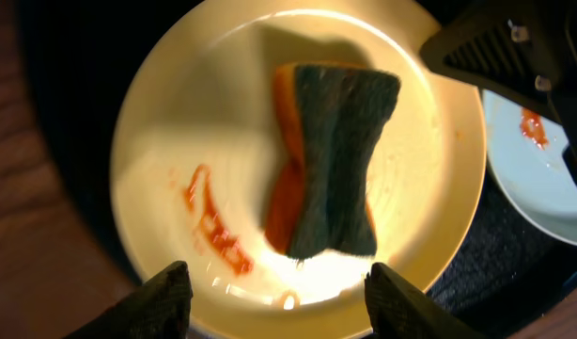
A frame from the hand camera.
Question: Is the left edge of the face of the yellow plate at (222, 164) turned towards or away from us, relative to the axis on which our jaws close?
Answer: towards

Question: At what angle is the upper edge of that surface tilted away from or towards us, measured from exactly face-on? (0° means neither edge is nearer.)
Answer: towards by 11°

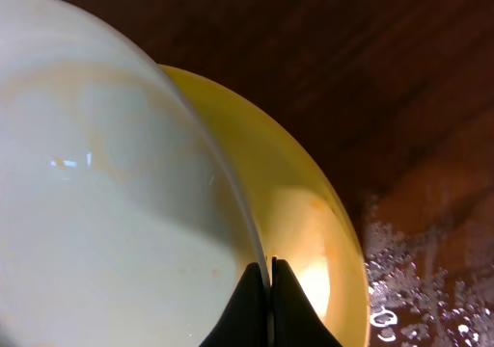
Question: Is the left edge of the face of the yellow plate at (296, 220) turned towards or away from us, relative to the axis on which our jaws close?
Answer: away

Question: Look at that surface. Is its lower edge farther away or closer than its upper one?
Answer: farther away

